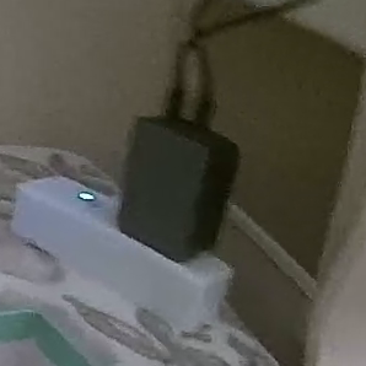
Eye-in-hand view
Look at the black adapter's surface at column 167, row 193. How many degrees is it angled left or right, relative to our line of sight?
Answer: 27 deg left
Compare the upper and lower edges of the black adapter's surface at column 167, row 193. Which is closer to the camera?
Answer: the upper edge
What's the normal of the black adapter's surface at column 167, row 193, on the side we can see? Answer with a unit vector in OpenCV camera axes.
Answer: (-0.42, 0.17, -0.89)
